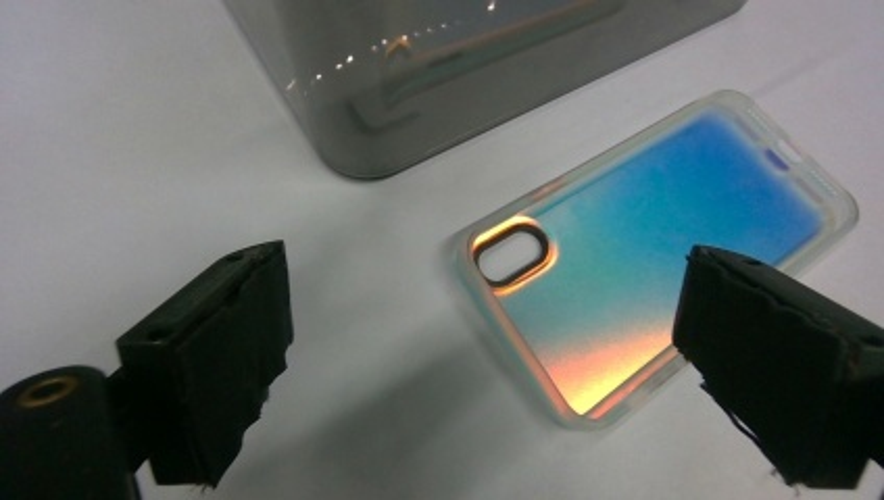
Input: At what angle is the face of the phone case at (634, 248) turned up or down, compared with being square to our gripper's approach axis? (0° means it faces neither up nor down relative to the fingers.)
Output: Up by 39 deg
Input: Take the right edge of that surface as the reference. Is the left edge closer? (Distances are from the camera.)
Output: Yes
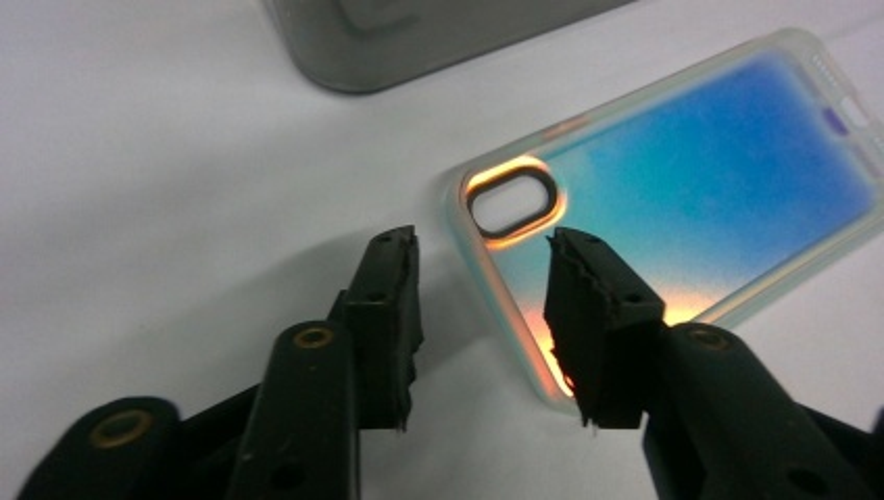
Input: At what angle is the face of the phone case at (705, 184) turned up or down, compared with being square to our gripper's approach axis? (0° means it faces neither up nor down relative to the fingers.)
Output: Up by 30 deg
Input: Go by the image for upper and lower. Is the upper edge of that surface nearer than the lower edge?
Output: No
